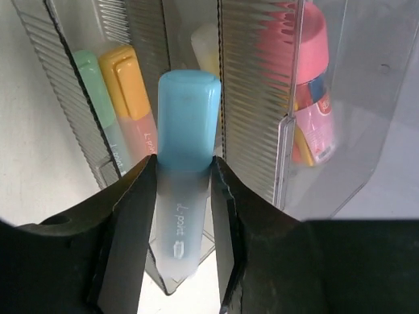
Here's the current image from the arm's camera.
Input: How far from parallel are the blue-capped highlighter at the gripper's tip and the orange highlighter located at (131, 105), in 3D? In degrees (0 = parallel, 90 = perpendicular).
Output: 19°
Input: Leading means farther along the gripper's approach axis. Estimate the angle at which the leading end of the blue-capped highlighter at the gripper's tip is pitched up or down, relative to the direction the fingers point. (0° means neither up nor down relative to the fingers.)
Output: up by 63°
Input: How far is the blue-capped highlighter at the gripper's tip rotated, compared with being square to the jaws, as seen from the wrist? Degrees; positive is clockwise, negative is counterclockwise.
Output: 4
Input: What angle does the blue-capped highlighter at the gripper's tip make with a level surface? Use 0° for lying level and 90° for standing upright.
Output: 1°
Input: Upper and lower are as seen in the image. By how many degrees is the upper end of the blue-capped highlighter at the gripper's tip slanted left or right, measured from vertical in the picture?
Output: right by 3°
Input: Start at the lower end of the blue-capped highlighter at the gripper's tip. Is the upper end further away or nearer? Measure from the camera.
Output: nearer
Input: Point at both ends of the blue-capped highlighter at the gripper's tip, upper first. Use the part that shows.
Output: (187, 69) and (177, 279)
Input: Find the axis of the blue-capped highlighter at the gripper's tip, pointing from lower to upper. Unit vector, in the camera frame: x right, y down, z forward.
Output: [0.08, -0.87, -0.49]
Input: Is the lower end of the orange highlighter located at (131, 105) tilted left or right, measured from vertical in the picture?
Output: right
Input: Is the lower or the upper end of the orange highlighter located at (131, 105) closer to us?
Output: upper
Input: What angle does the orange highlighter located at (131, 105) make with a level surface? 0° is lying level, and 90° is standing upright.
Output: 1°
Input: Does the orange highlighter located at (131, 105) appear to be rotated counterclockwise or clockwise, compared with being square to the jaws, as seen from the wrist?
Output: counterclockwise
